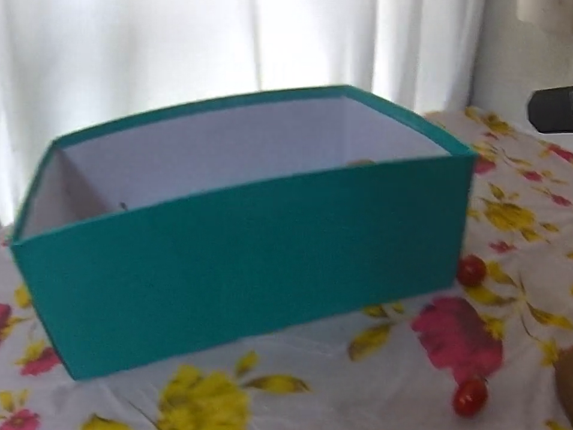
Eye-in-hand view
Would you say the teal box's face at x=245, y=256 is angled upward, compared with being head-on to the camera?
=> Nope.
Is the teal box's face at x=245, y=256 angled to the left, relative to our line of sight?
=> Nope.
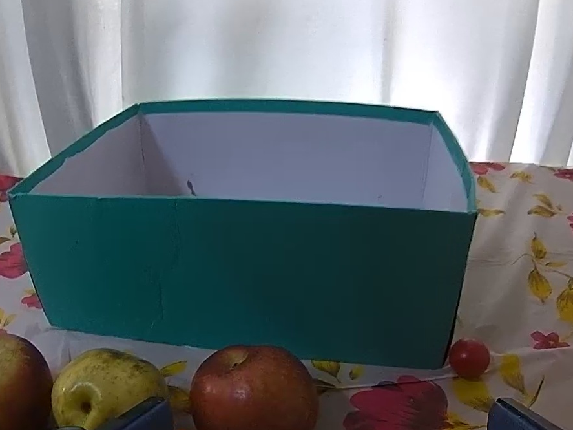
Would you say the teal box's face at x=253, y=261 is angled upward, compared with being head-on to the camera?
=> Nope.
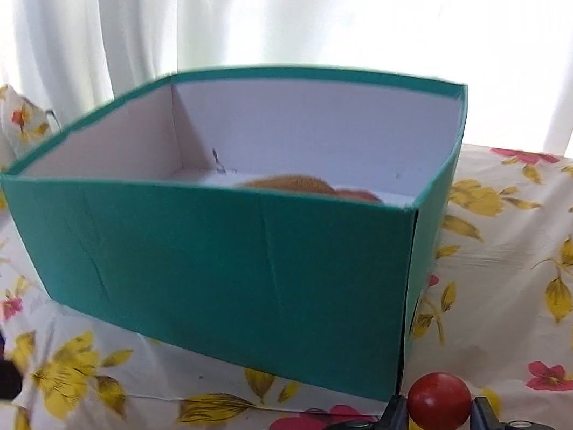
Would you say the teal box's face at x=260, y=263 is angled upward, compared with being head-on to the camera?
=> Nope.
